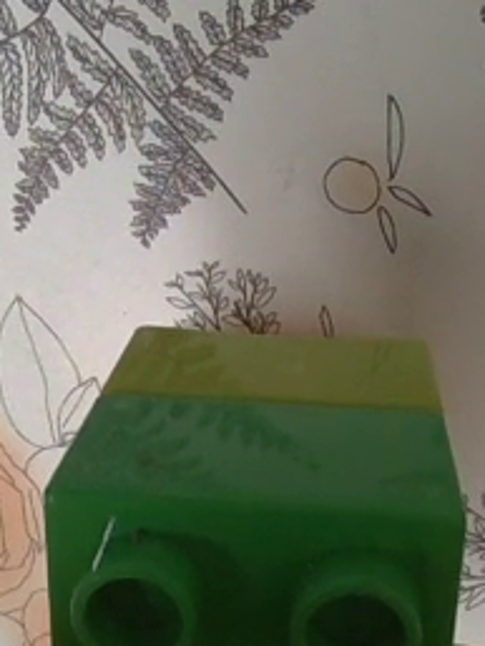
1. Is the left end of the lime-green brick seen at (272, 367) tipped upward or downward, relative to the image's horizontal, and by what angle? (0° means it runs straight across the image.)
up by 3 degrees
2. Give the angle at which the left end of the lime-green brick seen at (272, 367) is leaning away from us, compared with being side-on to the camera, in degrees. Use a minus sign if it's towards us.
0
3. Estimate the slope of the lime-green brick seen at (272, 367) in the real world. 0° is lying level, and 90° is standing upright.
3 degrees
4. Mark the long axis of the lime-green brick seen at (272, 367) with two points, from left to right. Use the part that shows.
(105, 359) and (442, 375)
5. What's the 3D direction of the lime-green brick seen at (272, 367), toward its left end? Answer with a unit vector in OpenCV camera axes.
[-1.00, -0.05, 0.03]
